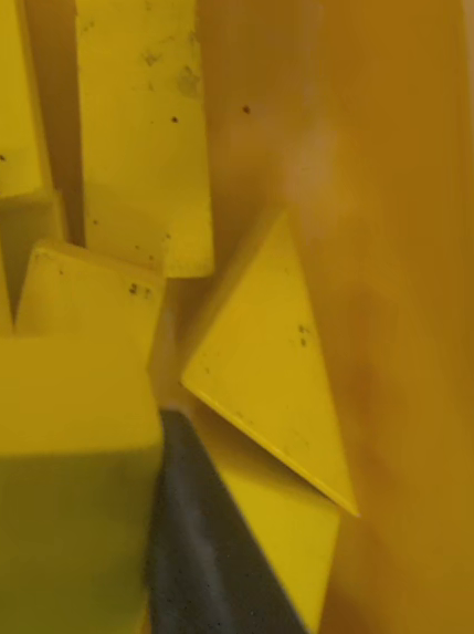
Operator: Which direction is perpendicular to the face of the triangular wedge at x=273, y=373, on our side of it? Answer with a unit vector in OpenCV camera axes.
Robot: [0.08, 0.22, -0.97]
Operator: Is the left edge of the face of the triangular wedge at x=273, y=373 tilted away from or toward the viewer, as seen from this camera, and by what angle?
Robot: Toward by 7 degrees
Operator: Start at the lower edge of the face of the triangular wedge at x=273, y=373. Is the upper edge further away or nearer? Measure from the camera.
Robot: Nearer
